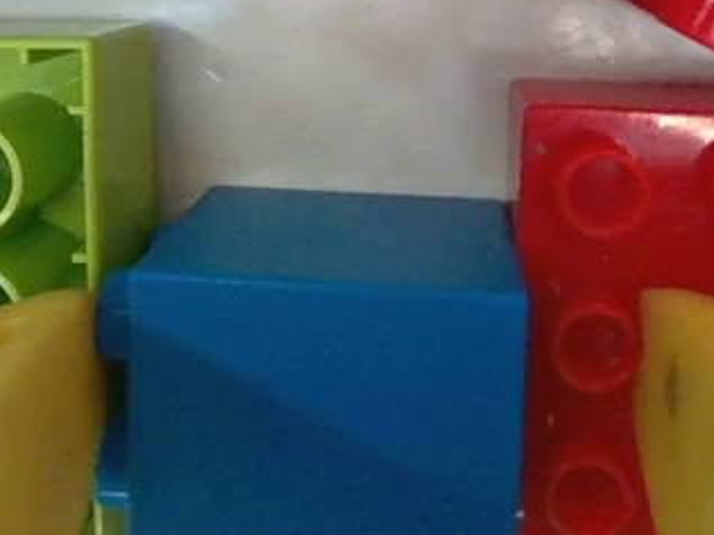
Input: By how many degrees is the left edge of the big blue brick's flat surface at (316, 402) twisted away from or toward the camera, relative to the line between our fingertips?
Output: 4 degrees away from the camera
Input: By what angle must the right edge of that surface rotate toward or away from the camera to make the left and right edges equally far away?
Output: Turn it 7 degrees away from the camera
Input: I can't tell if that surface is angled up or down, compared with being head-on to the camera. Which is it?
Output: Down
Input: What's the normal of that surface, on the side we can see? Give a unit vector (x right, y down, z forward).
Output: (-0.07, 0.31, -0.95)
